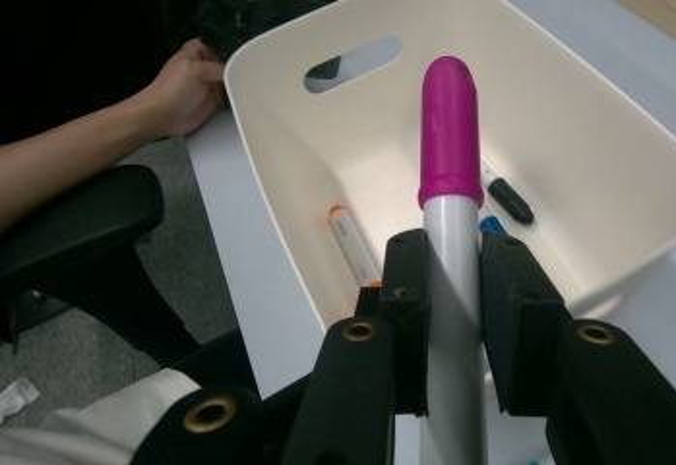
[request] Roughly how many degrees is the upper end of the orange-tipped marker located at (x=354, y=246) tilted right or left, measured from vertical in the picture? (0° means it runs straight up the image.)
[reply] Left by 26°
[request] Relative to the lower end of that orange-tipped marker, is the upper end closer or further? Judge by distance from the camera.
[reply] Further
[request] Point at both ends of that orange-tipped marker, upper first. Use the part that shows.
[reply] (x=334, y=205) and (x=373, y=287)
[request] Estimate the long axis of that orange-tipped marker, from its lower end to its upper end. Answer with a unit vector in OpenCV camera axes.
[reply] (-0.35, -0.75, 0.56)
